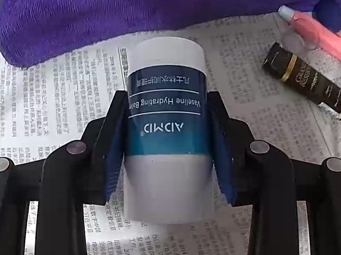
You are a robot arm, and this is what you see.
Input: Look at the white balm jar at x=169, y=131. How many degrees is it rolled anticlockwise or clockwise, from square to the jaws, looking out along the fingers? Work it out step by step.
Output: Ends: upper x=167, y=36; lower x=170, y=224
Axis, lower to upper (right, down, forward): x=-0.02, y=-0.99, z=0.11
Fingers: x=-0.02, y=-0.59, z=0.81
Result: anticlockwise by 1°
